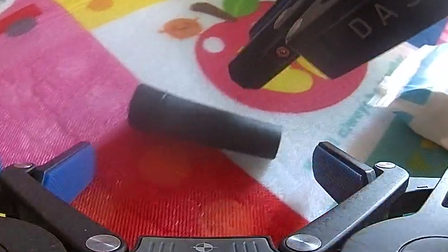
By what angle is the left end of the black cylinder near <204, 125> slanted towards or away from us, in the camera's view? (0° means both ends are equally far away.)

0°

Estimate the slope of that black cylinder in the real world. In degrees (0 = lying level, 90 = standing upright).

8°

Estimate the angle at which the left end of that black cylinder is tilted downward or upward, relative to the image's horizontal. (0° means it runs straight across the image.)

upward by 15°

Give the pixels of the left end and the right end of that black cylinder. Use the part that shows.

<129, 105> and <279, 144>

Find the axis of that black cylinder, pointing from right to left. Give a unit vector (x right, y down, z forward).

(-0.97, -0.25, -0.05)

